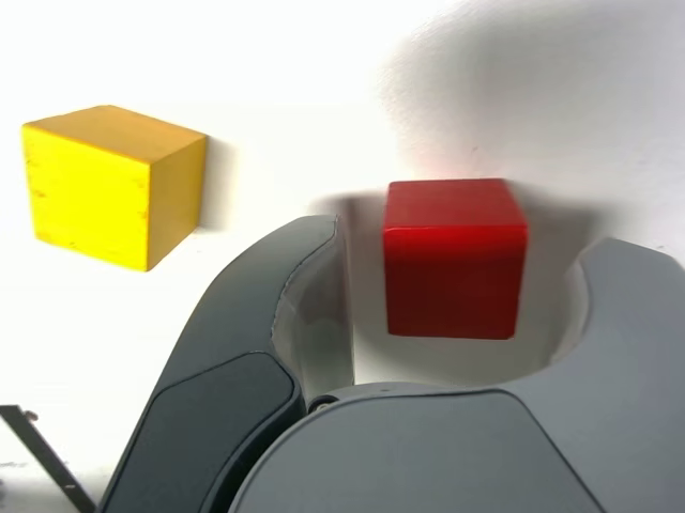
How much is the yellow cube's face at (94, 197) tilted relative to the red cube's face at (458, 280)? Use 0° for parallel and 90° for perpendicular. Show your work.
Normal (right, down, forward): [-0.14, 0.46, -0.88]
Other normal: [-0.11, 0.38, -0.92]
Result: 5°.
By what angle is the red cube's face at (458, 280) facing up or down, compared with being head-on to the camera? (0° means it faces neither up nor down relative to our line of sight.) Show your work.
Normal (right, down, forward): [-0.11, 0.38, -0.92]
Result: 26° down.
